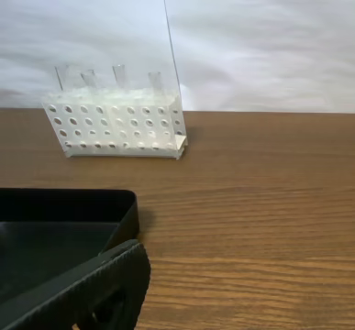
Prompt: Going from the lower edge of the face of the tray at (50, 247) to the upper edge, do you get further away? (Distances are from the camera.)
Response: Yes.

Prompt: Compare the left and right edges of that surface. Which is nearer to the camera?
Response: Right.

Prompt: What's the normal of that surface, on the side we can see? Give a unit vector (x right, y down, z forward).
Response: [-0.17, -0.83, -0.53]

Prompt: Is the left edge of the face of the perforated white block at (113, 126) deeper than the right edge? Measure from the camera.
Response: Yes.

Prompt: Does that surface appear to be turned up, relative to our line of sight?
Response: No.

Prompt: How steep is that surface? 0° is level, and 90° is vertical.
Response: 88°.

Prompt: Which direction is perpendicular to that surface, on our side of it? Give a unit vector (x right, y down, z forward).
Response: [-0.31, 0.52, -0.79]

